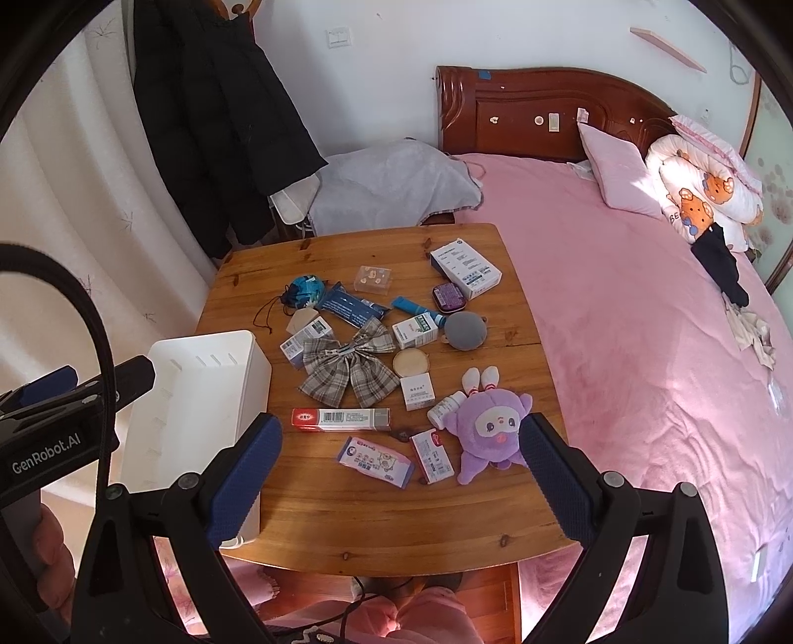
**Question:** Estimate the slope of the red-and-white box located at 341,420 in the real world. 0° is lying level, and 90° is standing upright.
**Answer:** 1°.

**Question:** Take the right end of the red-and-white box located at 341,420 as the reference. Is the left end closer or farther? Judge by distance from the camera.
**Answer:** Farther.

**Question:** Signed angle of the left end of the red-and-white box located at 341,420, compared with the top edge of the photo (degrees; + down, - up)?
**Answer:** 0

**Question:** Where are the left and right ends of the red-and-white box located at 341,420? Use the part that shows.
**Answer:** 292,419 and 390,419

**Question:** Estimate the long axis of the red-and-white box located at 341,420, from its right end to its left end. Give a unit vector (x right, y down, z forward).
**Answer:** (-0.99, 0.07, 0.10)

